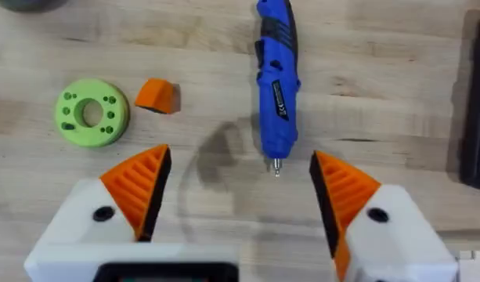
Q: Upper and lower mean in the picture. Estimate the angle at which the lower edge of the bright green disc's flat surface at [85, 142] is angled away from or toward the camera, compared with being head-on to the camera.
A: 1° away
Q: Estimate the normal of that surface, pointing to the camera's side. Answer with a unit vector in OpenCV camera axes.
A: (0.02, 0.01, -1.00)
